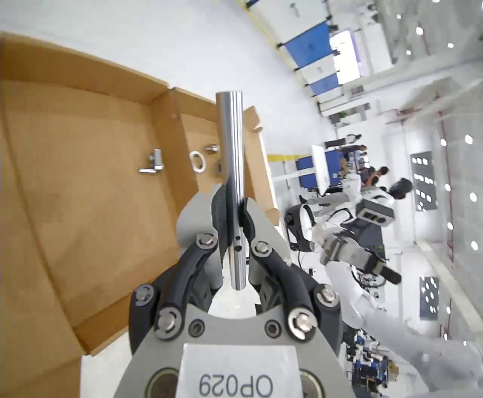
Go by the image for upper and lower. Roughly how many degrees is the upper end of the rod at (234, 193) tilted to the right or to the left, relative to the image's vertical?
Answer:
3 degrees left
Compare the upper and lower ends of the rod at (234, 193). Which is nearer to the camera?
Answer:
Upper
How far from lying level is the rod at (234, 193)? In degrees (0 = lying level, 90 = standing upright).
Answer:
17 degrees
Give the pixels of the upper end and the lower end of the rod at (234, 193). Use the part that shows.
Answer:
(229, 91) and (239, 290)
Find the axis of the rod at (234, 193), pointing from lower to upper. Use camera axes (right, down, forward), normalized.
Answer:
x=-0.03, y=-0.94, z=-0.35
